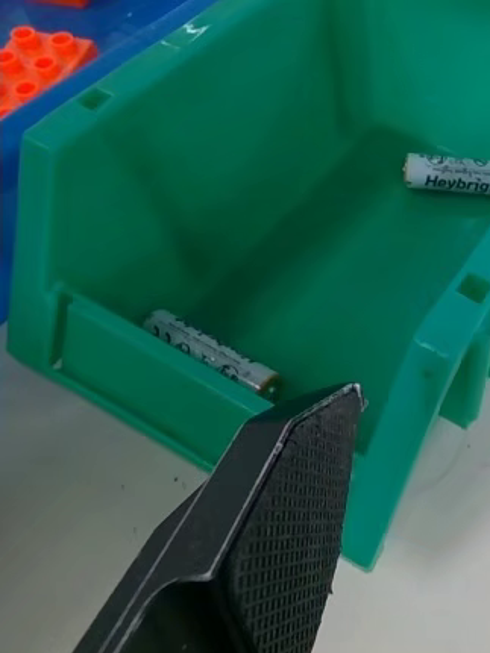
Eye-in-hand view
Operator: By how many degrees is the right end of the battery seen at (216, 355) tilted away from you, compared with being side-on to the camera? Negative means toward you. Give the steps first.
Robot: Ends: right (280, 390); left (148, 316)
Axis, left to right (right, down, forward): (0.75, 0.43, -0.51)
Result: -32
